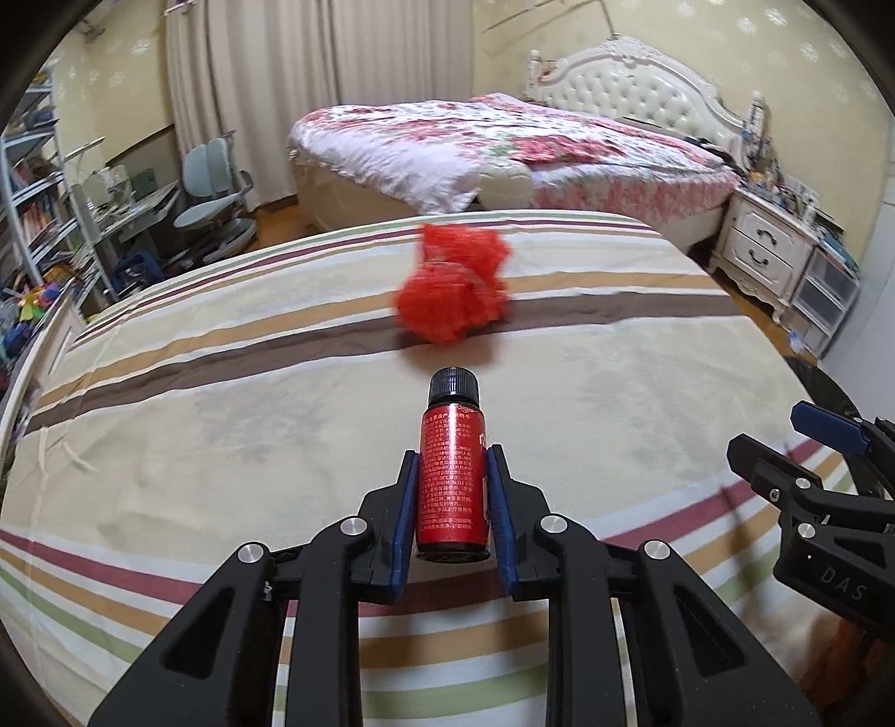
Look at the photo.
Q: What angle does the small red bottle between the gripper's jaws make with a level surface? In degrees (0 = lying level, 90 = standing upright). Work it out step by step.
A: Ends: upper (454,367); lower (453,563)
Axis, lower to upper (right, down, forward): (0.02, -0.74, 0.67)
Up: (-0.04, -0.69, -0.72)
Result: 2 degrees
